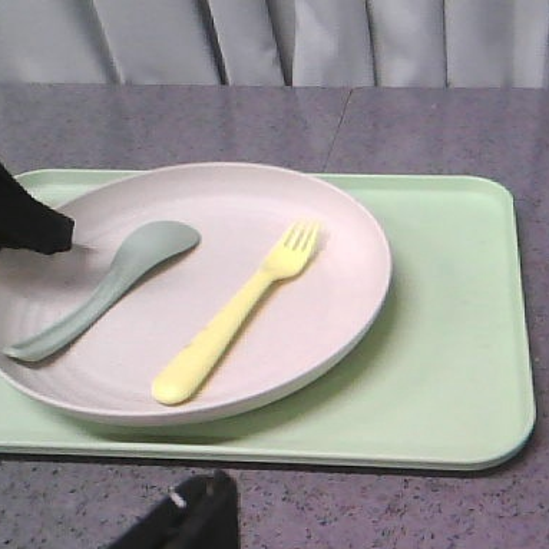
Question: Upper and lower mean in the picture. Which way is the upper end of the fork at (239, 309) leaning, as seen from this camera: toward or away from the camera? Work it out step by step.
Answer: Ends: upper (316, 220); lower (160, 402)
Axis, lower to upper (right, down, forward): x=0.47, y=-0.56, z=0.68
Result: away

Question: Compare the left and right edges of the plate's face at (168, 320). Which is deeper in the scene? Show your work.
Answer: Normal (right, down, forward): x=-0.12, y=-0.80, z=-0.58
Result: left

